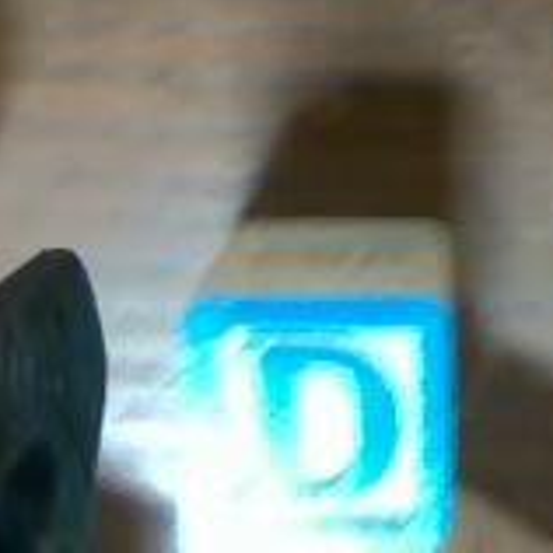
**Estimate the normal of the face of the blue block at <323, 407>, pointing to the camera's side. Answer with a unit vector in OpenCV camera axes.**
[-0.15, 0.31, -0.94]

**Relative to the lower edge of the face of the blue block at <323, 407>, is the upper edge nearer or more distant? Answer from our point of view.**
nearer

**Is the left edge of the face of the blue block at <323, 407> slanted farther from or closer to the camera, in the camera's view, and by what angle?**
7 degrees farther from the camera

